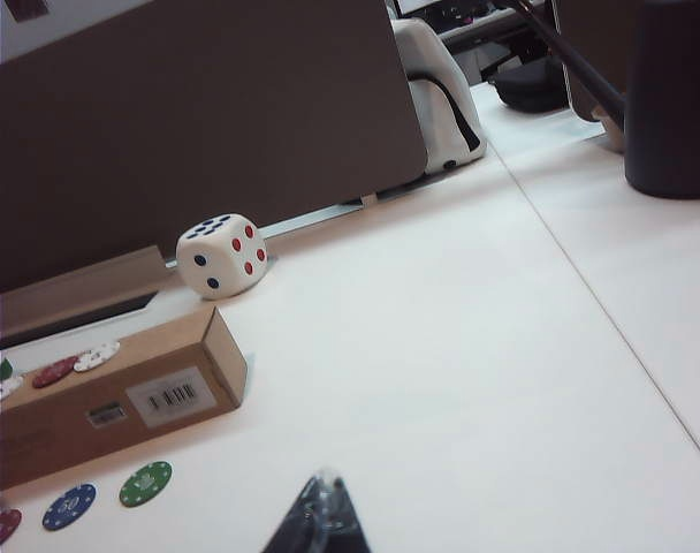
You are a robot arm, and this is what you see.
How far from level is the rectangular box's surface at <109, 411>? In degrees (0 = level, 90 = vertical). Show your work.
Normal (right, down, forward): [0.05, 0.36, -0.93]
Up: [-0.34, -0.85, -0.40]
Result: 87 degrees.
